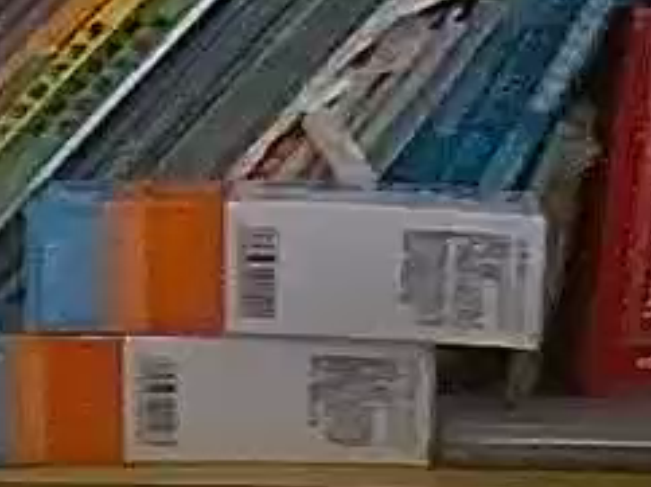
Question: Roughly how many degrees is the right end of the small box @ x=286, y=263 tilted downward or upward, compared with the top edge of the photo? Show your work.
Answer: Ends: right x=547, y=272; left x=25, y=266
Result: down by 1°

